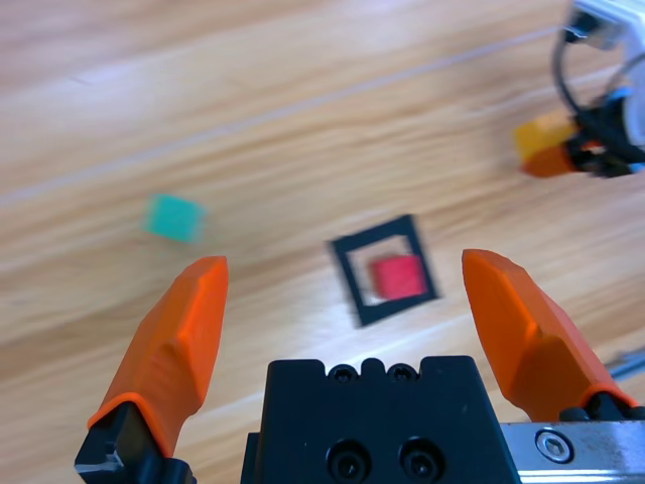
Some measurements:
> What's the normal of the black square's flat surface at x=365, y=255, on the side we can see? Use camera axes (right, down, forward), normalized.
x=0.08, y=-0.05, z=-1.00
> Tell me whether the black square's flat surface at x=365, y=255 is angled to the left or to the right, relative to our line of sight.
right
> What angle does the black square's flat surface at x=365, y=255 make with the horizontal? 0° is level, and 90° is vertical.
0°
